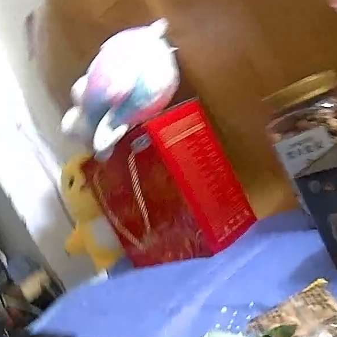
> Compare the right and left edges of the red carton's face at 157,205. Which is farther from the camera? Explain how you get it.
Normal (right, down, forward): x=-0.65, y=0.39, z=-0.65
Result: left
